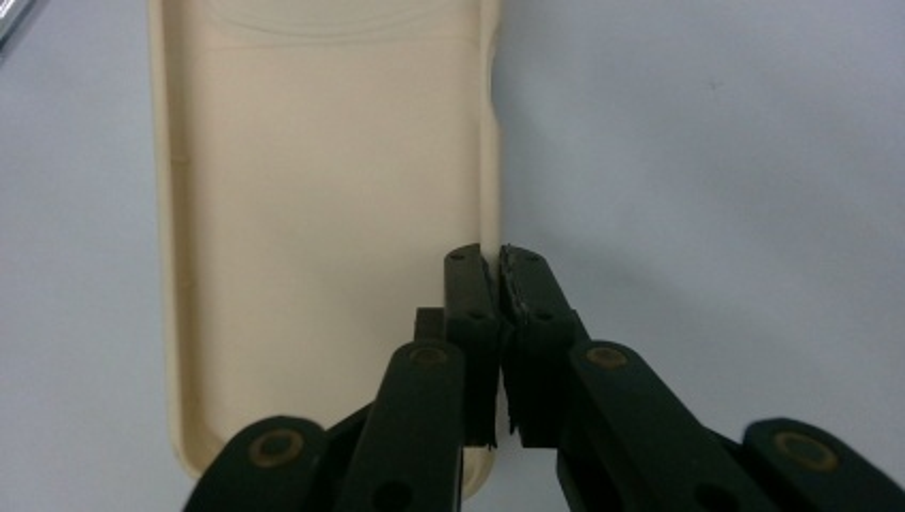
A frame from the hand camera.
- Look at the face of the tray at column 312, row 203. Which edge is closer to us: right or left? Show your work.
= Normal (right, down, forward): x=-0.08, y=0.08, z=-0.99
Result: Right.
